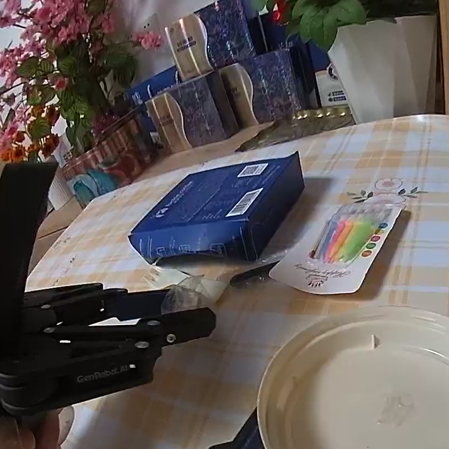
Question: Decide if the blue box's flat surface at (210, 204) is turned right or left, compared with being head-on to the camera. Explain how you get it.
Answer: Normal (right, down, forward): [-0.39, -0.81, -0.44]
Result: Left

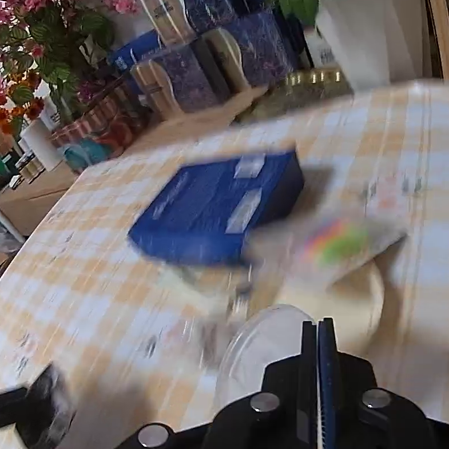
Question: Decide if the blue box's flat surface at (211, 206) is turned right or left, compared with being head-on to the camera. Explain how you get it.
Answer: Normal (right, down, forward): [-0.44, -0.71, -0.55]
Result: Left

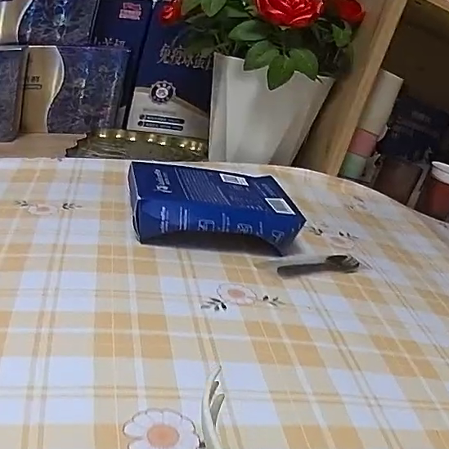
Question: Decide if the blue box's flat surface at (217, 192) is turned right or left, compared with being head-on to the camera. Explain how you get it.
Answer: Normal (right, down, forward): [0.25, -0.90, -0.37]
Result: Right

